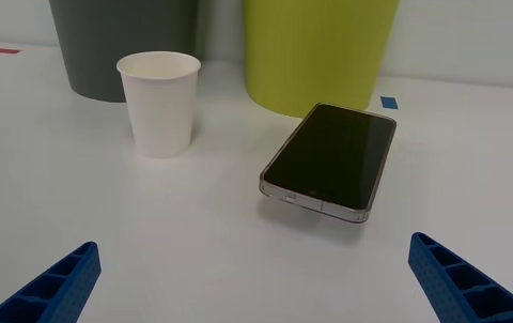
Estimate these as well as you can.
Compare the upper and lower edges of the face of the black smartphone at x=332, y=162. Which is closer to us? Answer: Lower.
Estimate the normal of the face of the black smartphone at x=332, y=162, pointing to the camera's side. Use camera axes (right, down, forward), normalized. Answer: [0.07, -0.84, -0.54]
